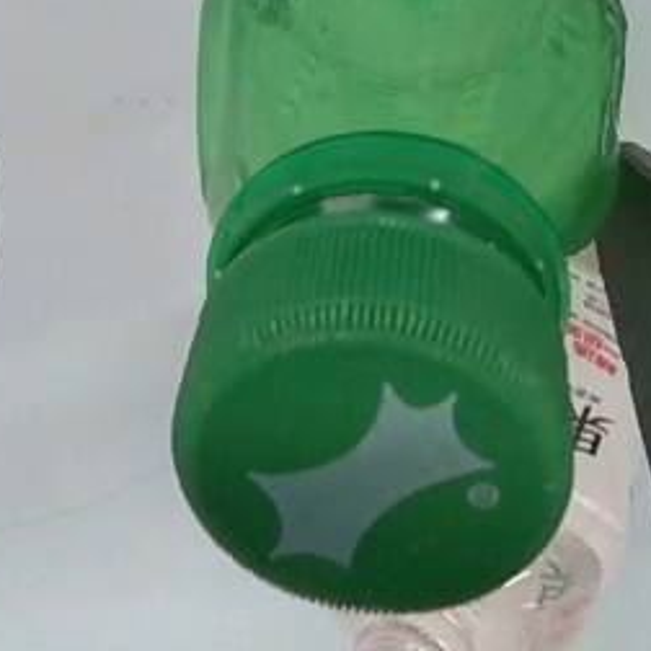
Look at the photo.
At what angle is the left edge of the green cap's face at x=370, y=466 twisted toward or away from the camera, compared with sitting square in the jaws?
Away by 2°
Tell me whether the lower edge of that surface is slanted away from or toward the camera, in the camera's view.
Away
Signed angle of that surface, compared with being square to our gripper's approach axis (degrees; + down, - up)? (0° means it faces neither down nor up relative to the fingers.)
-36
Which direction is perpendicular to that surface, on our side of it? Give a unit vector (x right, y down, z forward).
(-0.02, 0.50, -0.87)
